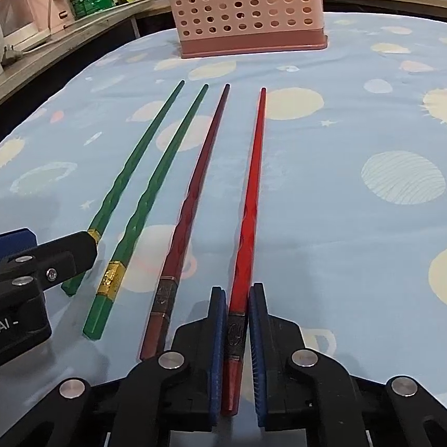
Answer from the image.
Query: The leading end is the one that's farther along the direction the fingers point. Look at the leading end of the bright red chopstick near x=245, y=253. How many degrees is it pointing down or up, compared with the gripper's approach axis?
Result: Up by 32°.
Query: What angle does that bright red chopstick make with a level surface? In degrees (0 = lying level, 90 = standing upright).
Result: 1°.
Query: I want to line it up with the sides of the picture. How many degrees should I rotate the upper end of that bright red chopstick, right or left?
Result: Turn it left by 7°.
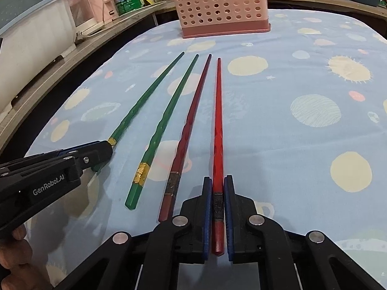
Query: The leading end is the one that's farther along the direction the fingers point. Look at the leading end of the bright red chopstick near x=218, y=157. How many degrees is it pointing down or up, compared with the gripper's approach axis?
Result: Up by 30°.
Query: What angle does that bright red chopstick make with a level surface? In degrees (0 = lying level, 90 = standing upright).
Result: 3°.
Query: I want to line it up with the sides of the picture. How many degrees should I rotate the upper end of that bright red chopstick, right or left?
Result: 0°.
